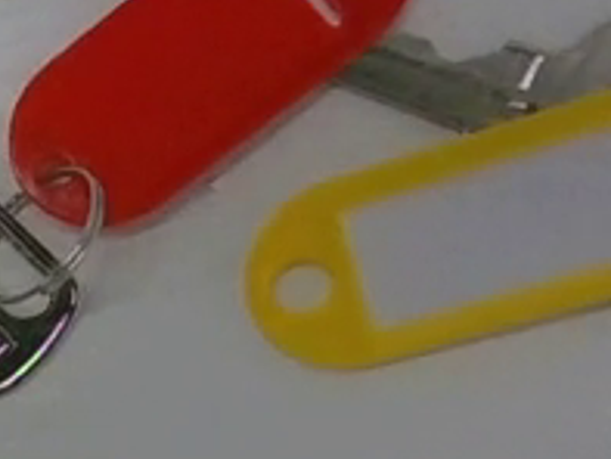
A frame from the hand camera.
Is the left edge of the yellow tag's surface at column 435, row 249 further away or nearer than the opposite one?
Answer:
nearer
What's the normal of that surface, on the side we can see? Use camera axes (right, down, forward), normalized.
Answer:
[0.17, -0.10, -0.98]
